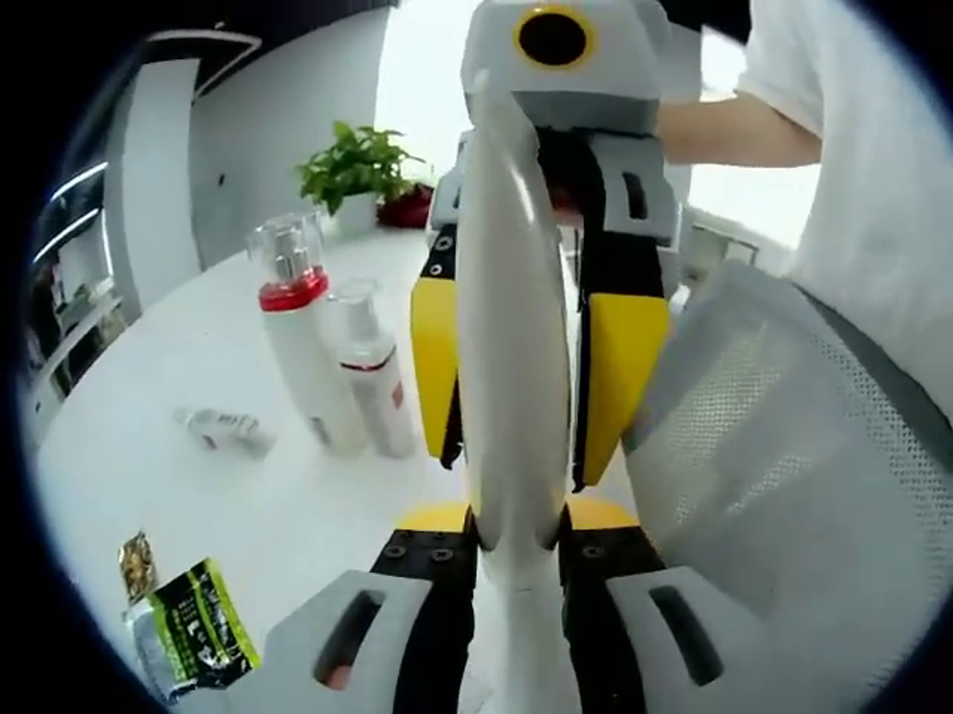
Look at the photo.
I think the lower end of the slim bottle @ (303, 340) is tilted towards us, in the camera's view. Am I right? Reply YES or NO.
NO
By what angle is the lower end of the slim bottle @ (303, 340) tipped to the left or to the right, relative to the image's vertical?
To the right by 15 degrees.
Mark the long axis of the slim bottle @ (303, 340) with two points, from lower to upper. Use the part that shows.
(346, 459) and (279, 216)
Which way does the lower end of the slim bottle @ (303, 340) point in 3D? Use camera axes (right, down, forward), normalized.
x=0.03, y=0.87, z=0.50
